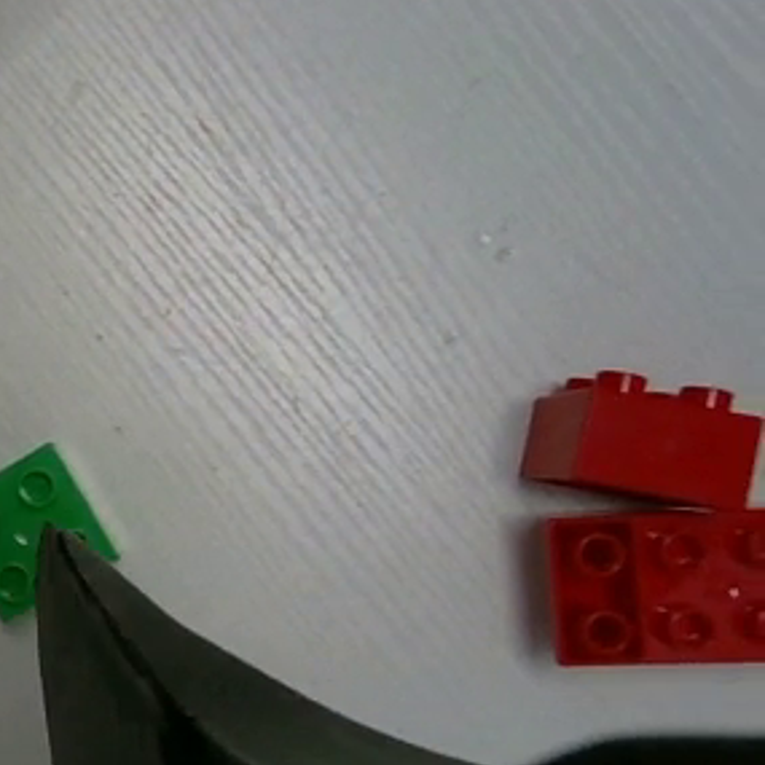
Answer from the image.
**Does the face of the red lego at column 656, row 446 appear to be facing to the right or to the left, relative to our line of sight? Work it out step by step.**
Normal (right, down, forward): [0.23, -0.11, -0.97]
Result: To the right

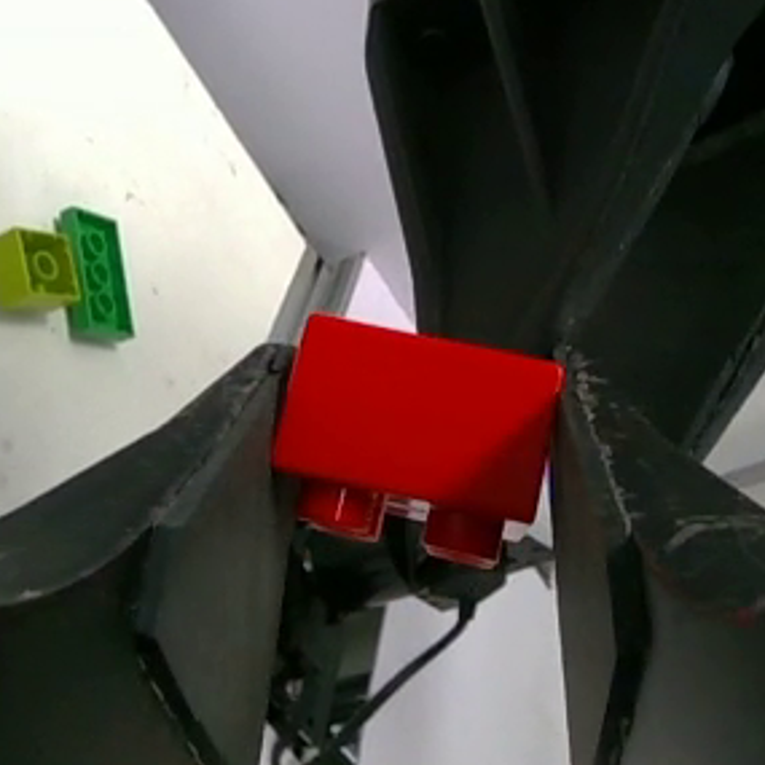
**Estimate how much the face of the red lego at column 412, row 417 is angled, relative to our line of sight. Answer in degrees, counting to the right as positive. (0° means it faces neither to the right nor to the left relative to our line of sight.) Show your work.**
Normal (right, down, forward): [-0.04, -0.09, -1.00]
Result: -1

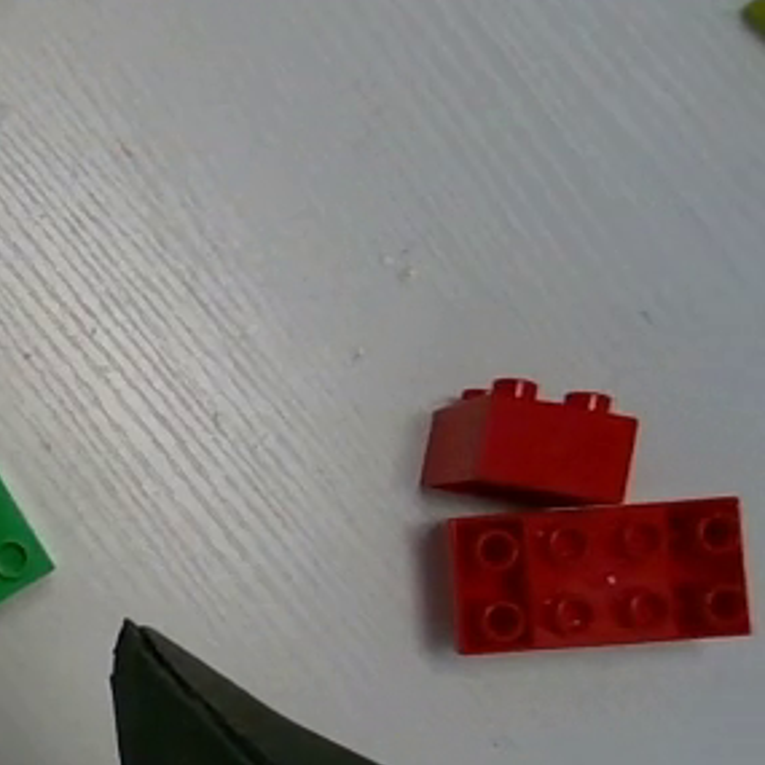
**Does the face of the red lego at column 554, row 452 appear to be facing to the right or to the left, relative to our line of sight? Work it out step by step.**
Normal (right, down, forward): [0.34, -0.16, -0.93]
Result: To the right

